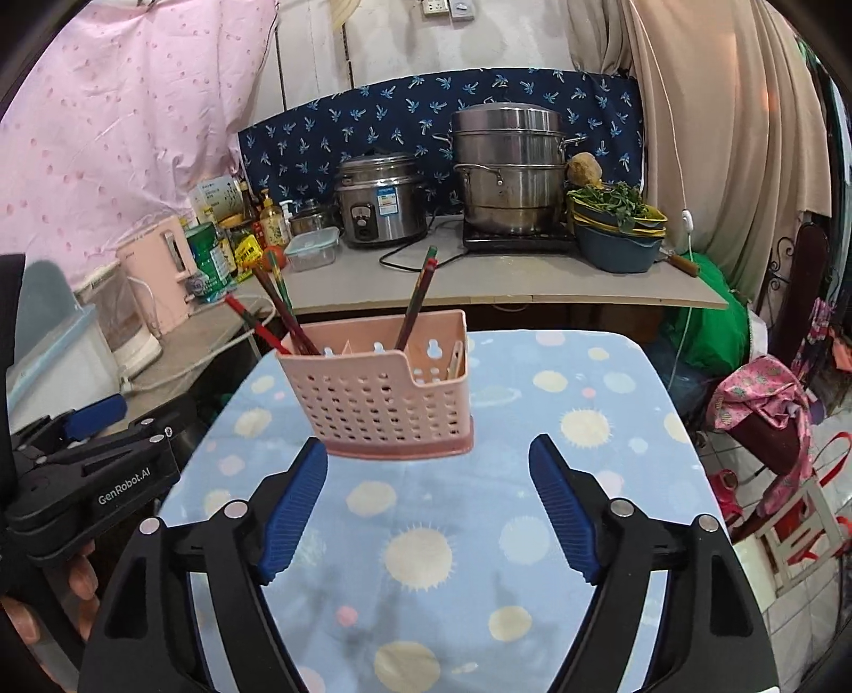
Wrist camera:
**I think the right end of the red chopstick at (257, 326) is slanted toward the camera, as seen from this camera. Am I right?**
no

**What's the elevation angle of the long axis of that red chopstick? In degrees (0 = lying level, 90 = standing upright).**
68°

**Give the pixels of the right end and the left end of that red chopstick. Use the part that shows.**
(289, 357) and (226, 295)

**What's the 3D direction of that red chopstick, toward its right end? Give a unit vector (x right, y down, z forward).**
[0.38, 0.59, 0.71]

